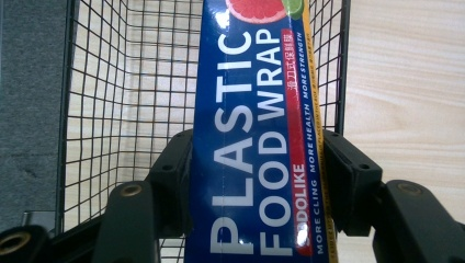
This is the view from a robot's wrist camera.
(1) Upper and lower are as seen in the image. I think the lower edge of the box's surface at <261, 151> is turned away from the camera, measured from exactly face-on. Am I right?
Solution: no
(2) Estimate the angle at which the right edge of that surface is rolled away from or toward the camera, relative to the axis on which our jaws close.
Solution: toward by 4 deg
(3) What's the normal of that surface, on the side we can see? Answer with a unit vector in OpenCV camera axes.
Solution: x=-0.08, y=-0.29, z=-0.95
